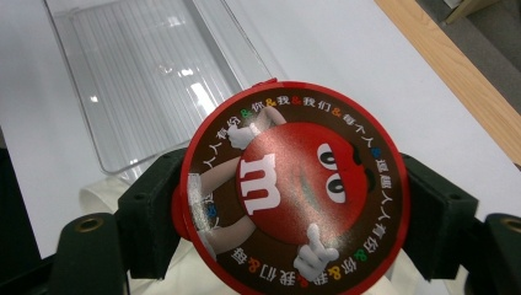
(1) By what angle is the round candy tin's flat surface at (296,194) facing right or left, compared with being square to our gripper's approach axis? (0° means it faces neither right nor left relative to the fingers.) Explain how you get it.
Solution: Normal (right, down, forward): [0.04, -0.26, -0.96]
Fingers: [-0.01, -0.31, 0.95]
Result: right by 2°
